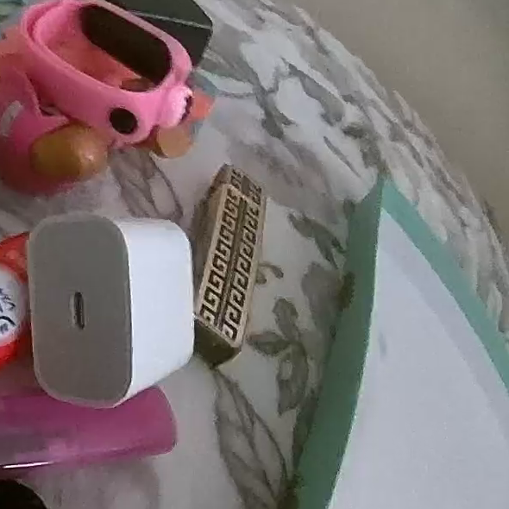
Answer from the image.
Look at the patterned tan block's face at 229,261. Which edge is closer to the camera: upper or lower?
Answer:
lower
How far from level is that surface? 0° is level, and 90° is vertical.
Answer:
1°
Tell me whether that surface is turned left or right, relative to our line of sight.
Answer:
right
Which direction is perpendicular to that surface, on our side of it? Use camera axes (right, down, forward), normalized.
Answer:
x=0.58, y=-0.53, z=-0.61
